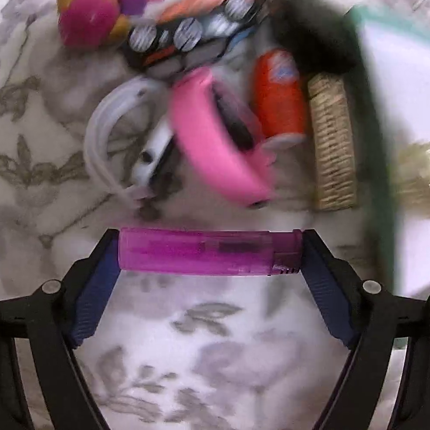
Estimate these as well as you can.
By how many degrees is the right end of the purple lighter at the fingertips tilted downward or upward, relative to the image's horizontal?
2° down
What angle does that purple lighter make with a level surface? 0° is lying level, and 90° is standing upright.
5°
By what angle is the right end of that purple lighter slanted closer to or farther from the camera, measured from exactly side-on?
3° farther
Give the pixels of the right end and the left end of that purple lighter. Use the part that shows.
302,254 and 118,247
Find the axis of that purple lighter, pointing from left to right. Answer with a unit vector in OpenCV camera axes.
(1.00, 0.04, 0.06)
